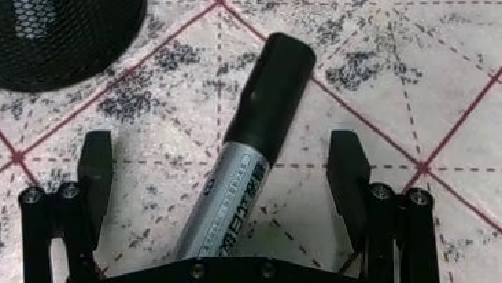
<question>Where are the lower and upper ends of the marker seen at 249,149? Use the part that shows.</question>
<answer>197,270 and 297,40</answer>
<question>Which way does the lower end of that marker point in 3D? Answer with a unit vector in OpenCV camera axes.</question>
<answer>(-0.39, 0.84, -0.38)</answer>
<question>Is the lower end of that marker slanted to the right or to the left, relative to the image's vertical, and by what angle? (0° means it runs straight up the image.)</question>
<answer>left by 23°</answer>
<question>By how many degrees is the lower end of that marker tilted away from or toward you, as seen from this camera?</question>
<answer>toward by 22°</answer>
